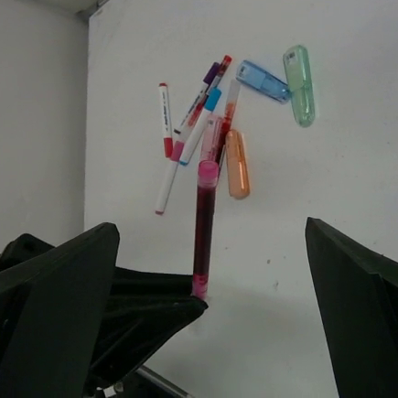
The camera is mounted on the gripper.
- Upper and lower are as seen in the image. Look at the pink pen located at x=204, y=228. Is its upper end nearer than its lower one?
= Yes.
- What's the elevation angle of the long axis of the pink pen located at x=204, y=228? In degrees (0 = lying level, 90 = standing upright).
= 21°.
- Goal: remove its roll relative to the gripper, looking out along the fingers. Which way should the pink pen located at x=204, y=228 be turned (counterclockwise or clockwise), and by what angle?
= Turn it 6° CCW.
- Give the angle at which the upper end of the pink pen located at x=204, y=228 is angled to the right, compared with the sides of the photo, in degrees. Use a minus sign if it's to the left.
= 4
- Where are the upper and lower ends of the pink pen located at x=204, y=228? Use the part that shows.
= x=209, y=160 and x=199, y=298
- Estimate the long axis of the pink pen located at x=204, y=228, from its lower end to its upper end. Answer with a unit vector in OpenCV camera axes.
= x=0.05, y=-0.78, z=-0.63
